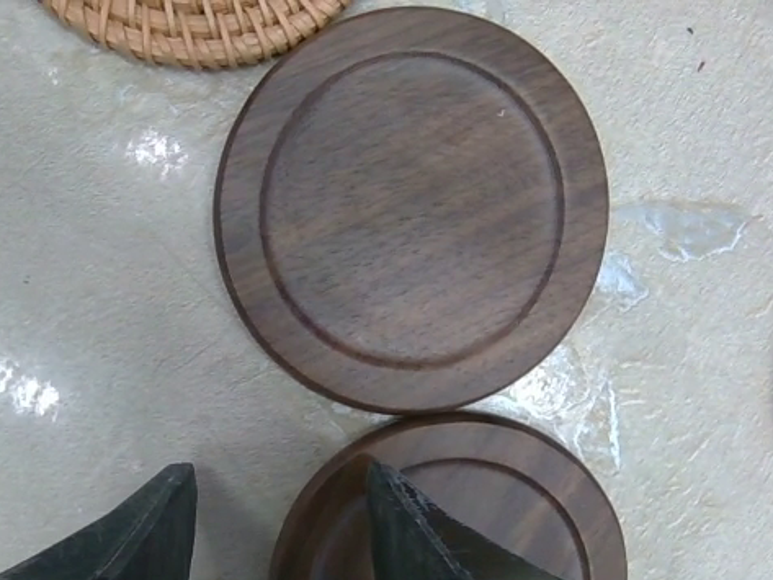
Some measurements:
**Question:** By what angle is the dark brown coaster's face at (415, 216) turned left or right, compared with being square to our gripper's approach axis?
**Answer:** 4 deg right

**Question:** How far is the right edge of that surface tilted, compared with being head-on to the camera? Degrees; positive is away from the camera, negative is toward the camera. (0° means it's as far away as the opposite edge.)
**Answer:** 14

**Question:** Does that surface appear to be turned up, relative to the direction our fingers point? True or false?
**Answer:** True

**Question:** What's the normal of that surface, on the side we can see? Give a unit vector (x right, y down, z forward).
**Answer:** x=0.20, y=-0.03, z=-0.98

